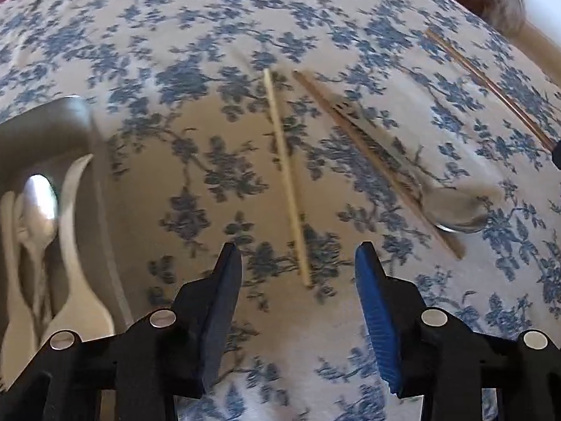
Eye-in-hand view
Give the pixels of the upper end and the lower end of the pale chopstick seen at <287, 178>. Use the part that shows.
<266, 68> and <309, 287>
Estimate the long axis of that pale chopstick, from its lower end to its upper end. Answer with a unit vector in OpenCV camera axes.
x=-0.15, y=-0.87, z=0.47
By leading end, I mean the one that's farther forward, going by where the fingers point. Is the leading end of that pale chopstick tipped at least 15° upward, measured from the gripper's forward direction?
Yes
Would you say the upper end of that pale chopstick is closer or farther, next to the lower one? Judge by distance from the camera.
Farther
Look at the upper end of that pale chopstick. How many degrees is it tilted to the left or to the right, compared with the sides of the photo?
11° to the left
